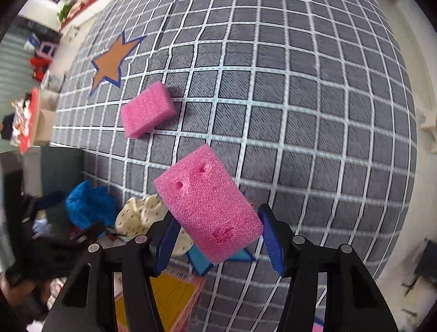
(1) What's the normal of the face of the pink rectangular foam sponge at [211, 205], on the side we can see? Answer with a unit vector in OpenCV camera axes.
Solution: x=0.00, y=-0.10, z=-1.00
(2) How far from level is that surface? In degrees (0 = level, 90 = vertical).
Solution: 16 deg
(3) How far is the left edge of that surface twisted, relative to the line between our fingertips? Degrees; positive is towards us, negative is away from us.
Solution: 0
